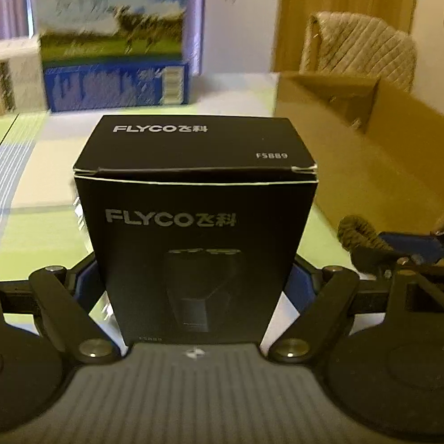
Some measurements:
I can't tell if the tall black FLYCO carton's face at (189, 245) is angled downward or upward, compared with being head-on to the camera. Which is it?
down
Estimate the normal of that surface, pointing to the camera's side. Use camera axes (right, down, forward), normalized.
x=0.07, y=0.64, z=-0.76
